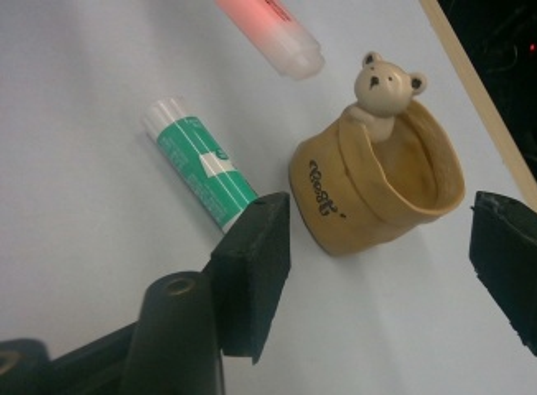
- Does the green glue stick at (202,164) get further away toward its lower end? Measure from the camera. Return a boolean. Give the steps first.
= Ends: lower (244,218); upper (154,103)
Axis, upper to lower (right, down, forward): x=0.60, y=0.79, z=-0.13
Result: False
